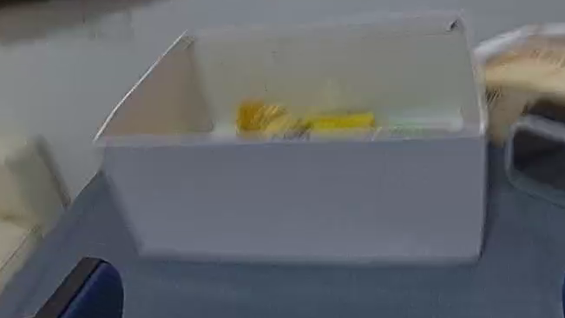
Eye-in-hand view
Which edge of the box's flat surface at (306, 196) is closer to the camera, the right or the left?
the right edge
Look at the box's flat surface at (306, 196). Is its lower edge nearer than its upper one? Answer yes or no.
no
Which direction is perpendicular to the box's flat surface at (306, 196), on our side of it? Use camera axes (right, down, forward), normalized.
(-0.21, 0.60, -0.77)
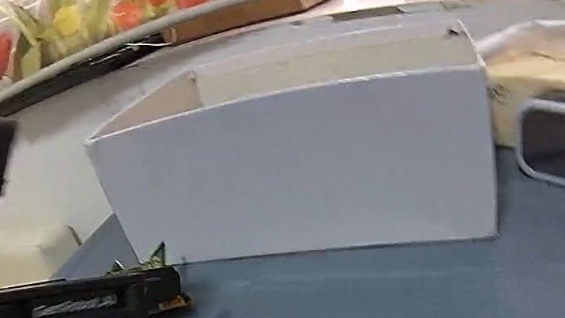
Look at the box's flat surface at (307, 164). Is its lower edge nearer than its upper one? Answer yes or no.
no
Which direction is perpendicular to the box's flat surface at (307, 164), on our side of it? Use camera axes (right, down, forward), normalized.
(-0.23, 0.43, -0.87)
